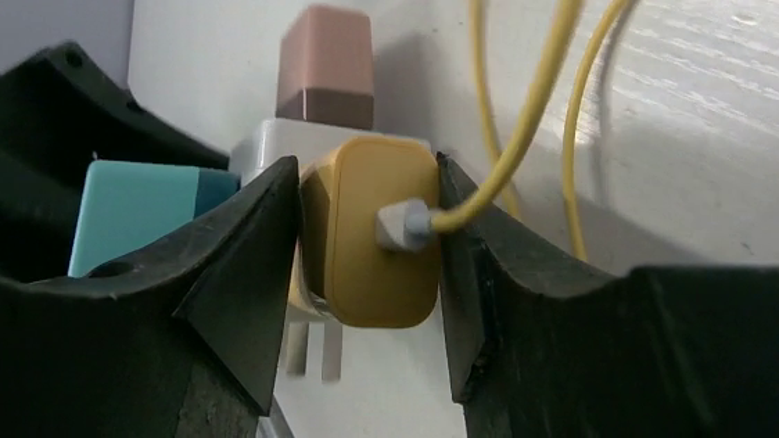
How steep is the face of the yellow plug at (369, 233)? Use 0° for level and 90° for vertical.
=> 73 degrees
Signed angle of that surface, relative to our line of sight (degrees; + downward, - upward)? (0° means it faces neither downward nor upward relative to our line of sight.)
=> 2
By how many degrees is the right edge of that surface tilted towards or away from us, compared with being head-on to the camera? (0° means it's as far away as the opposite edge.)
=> 16 degrees away
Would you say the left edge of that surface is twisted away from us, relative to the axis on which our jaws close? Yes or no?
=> No
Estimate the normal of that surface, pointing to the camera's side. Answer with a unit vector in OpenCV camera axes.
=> [0.31, 0.01, -0.95]
